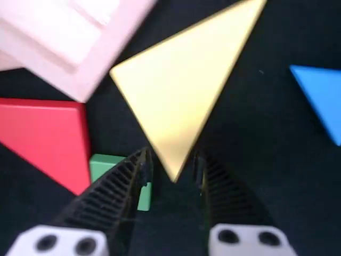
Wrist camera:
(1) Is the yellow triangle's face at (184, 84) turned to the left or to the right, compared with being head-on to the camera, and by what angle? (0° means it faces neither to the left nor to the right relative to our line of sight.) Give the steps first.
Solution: Normal (right, down, forward): (-0.06, 0.48, -0.88)
Result: To the left by 1 degree.
